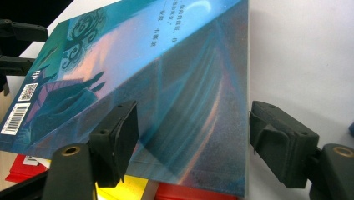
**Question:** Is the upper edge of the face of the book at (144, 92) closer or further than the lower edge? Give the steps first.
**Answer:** Normal (right, down, forward): x=-0.37, y=-0.41, z=-0.83
Result: further

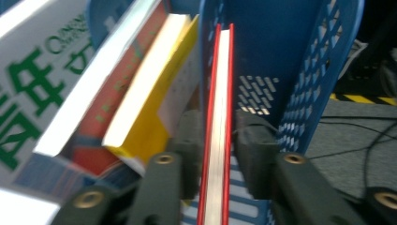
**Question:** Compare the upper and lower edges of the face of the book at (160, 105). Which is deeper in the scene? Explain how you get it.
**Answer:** Normal (right, down, forward): x=0.93, y=0.19, z=-0.31
Result: the lower edge

